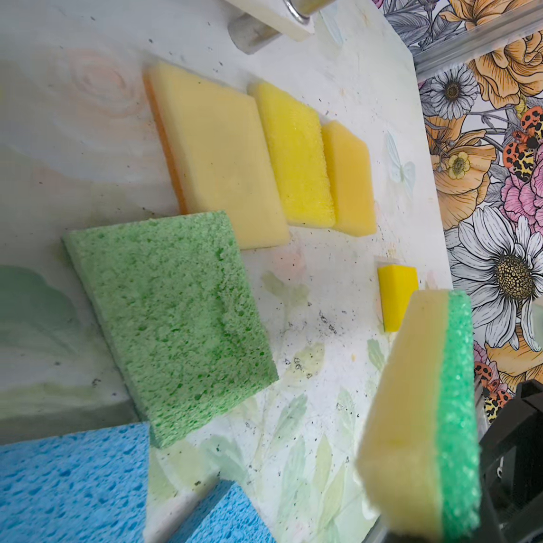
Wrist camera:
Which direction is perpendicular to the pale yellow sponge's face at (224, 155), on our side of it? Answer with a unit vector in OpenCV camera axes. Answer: [0.63, -0.16, -0.76]
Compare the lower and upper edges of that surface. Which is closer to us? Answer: lower
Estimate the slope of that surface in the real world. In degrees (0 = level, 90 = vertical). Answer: 2 degrees
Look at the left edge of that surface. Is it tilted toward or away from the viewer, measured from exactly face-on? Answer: toward
